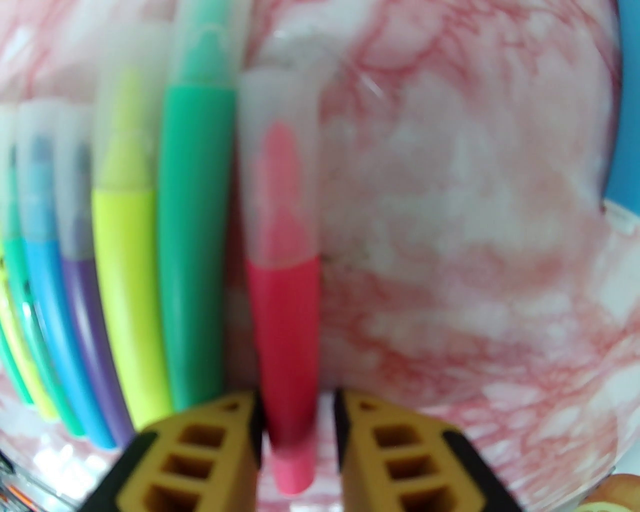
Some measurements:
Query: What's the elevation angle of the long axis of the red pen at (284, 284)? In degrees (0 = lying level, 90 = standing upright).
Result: 4°
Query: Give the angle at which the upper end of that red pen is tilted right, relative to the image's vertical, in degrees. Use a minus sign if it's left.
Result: -3
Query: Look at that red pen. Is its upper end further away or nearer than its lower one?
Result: Nearer
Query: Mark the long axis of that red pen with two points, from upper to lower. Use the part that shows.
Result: (275, 67) and (299, 494)
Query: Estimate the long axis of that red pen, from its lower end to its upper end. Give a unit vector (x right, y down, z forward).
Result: (-0.02, -0.95, -0.32)
